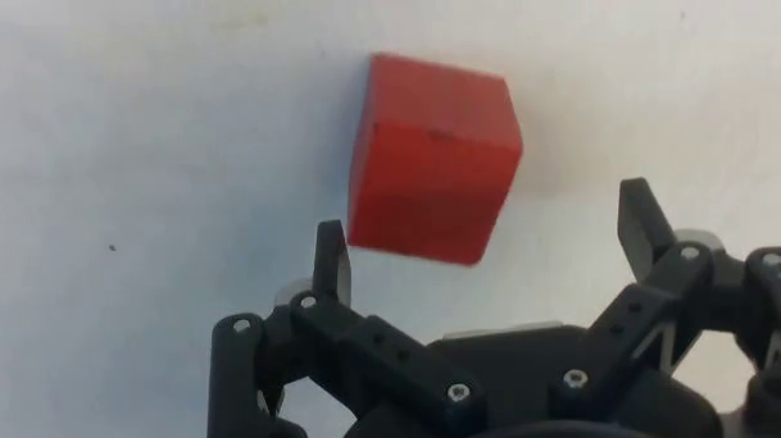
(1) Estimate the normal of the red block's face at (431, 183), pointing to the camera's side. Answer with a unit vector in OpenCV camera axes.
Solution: x=0.02, y=0.58, z=-0.81
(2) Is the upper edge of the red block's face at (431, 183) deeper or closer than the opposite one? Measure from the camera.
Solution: closer
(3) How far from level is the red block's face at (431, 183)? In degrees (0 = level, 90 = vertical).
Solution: 1 deg
